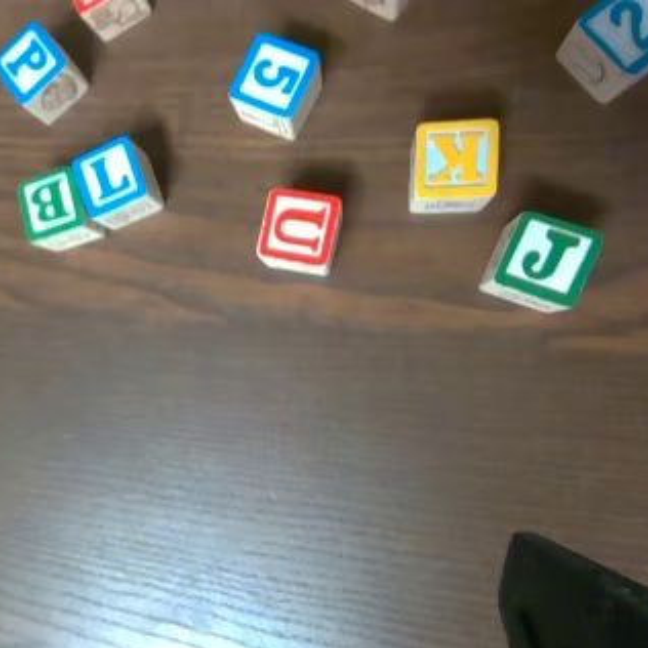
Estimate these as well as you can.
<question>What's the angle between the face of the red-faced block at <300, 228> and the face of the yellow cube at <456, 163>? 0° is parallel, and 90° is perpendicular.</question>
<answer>0 deg</answer>
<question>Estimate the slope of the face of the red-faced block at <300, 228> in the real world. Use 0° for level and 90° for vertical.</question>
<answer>1 deg</answer>
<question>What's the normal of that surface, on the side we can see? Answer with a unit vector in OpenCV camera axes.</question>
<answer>x=-0.06, y=-0.04, z=-1.00</answer>
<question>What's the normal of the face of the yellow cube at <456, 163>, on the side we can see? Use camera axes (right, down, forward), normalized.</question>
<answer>x=-0.05, y=-0.04, z=-1.00</answer>
